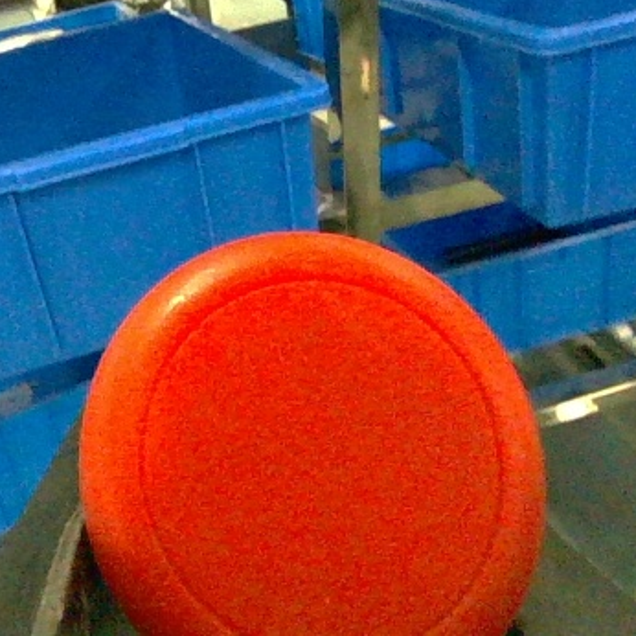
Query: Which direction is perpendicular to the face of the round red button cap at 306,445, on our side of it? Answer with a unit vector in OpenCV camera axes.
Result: x=0.20, y=0.04, z=-0.98
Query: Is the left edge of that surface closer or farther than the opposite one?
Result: closer
